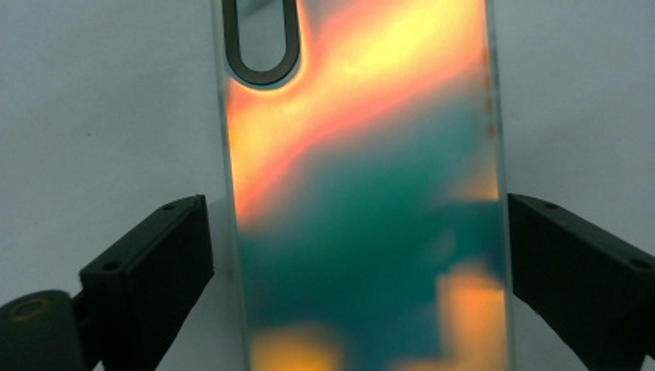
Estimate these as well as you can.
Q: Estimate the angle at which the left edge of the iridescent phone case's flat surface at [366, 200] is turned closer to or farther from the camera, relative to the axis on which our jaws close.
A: 1° farther from the camera.
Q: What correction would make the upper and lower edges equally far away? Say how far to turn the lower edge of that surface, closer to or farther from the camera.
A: Turn it 5° closer to the camera.
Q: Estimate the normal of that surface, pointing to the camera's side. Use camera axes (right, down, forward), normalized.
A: (-0.01, 0.04, -1.00)
